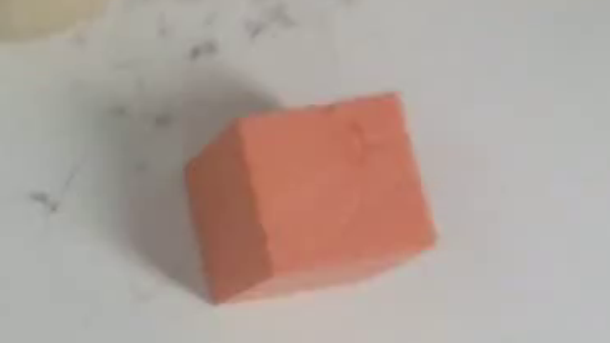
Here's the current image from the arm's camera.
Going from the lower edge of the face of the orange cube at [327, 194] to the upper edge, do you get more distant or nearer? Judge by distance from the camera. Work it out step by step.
Normal (right, down, forward): (0.39, -0.30, -0.87)
Result: more distant
